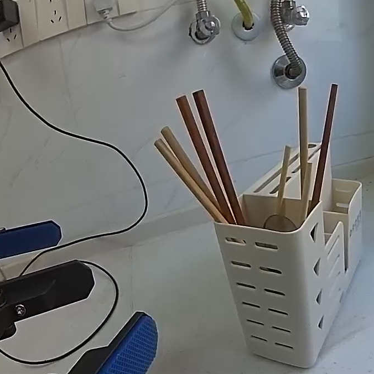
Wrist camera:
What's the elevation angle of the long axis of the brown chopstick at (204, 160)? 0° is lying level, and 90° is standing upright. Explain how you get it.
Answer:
Ends: upper (180, 96); lower (230, 223)
Axis, lower to upper (right, down, forward): x=-0.39, y=-0.84, z=-0.38
Up: x=-0.23, y=-0.91, z=-0.35
Result: 80°
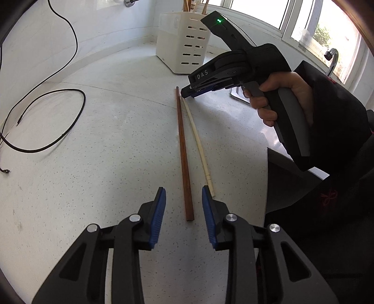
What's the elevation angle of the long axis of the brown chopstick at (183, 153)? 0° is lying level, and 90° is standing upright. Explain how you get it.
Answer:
Ends: lower (190, 220); upper (177, 86)
Axis, upper to lower (right, down, forward): x=0.09, y=0.81, z=-0.58
Up: x=0.17, y=-0.59, z=-0.79
Result: 0°
